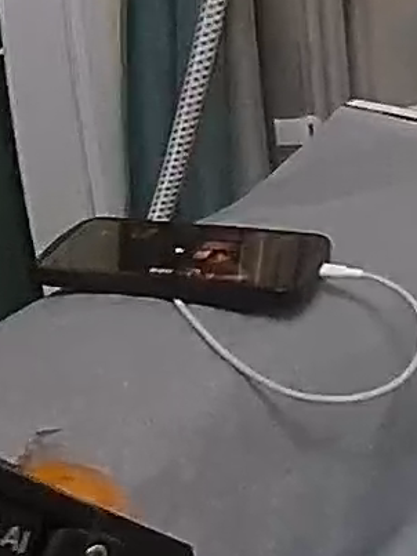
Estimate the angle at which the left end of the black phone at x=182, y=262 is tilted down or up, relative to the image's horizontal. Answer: 5° up
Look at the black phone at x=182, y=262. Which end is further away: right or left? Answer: the left end
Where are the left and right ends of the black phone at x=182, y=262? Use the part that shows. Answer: x=39, y=250 and x=327, y=277
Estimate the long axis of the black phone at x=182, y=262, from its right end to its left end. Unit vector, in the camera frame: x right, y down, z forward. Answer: x=-0.93, y=-0.10, z=0.36
